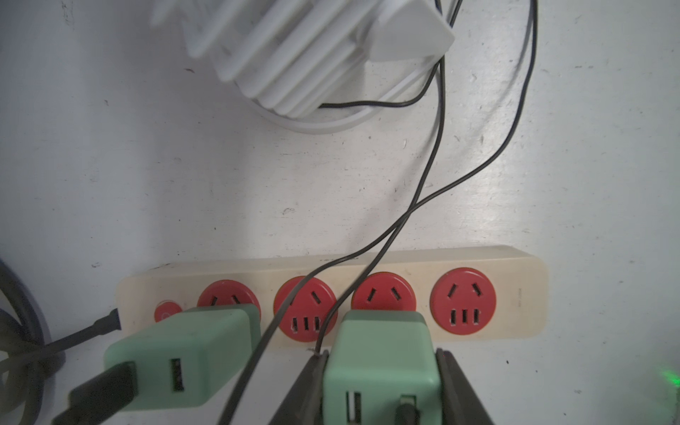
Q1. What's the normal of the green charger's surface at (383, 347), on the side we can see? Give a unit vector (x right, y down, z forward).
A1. [0.00, -1.00, -0.06]

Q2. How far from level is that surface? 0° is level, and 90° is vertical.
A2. 88 degrees

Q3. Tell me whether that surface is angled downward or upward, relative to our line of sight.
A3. Up

